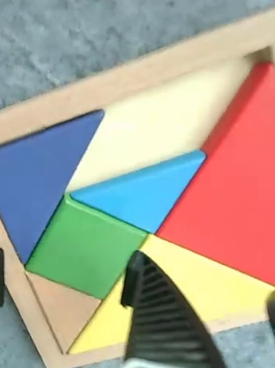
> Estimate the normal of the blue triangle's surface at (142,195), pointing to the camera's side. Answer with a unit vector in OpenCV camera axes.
[0.25, 0.34, -0.91]
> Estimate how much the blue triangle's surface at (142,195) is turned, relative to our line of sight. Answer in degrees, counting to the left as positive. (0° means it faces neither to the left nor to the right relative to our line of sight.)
-16
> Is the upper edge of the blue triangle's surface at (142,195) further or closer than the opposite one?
closer
